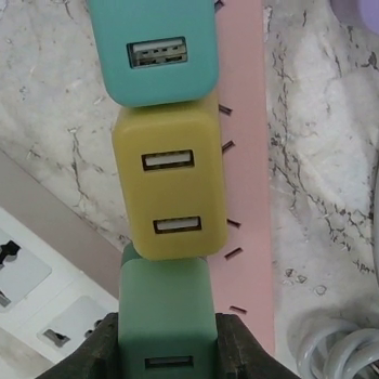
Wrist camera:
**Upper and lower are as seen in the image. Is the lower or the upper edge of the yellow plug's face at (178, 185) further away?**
Lower

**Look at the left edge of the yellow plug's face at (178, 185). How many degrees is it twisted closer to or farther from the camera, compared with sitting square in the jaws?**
Farther by 1°

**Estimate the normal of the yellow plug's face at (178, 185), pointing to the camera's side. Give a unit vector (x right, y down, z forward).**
x=-0.01, y=0.43, z=-0.90

